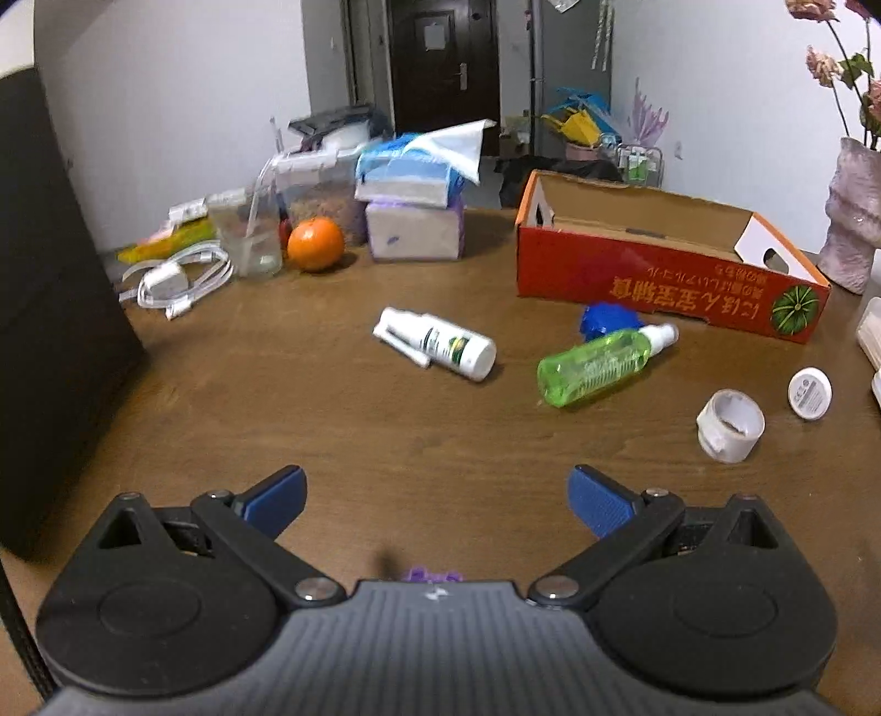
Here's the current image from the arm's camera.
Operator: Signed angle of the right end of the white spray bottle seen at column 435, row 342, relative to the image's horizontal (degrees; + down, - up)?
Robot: 21
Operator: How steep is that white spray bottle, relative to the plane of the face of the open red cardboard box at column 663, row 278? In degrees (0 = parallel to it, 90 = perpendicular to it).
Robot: 24°.
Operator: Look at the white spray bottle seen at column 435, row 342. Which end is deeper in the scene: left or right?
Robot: The left end.
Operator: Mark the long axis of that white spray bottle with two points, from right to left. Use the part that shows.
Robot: column 494, row 365 and column 376, row 320
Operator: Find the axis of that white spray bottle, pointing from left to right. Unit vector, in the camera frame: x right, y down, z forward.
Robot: x=0.76, y=0.31, z=-0.57
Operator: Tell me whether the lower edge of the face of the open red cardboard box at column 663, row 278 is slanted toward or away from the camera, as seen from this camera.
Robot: Away from the camera.
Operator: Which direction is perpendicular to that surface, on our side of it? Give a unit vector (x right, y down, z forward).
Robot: x=-0.26, y=0.63, z=-0.73
